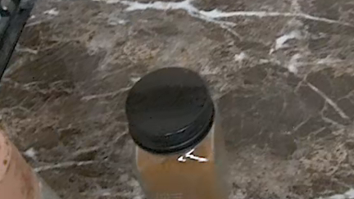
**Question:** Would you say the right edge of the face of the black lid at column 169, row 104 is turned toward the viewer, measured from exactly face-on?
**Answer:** Yes.

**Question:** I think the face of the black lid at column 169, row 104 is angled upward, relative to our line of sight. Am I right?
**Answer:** Yes.

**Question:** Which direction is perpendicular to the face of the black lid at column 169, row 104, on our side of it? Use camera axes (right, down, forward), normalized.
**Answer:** x=-0.15, y=-0.63, z=-0.76

